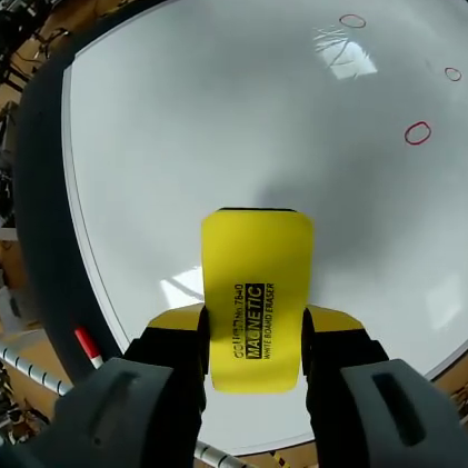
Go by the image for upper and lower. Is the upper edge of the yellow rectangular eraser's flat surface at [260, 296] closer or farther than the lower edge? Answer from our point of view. Closer.
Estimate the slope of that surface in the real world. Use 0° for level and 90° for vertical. 7 deg.
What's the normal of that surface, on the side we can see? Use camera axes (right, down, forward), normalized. x=-0.05, y=0.10, z=-0.99
